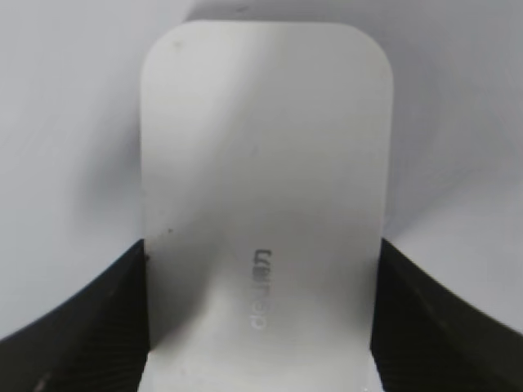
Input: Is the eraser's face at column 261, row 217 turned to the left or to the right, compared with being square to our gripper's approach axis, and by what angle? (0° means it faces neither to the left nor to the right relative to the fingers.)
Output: 3 degrees to the left
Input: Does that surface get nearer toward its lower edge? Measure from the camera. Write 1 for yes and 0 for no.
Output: 0
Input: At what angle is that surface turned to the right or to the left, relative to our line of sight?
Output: 2 degrees to the left
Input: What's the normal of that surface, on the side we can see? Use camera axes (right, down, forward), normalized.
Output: (-0.03, 0.23, -0.97)
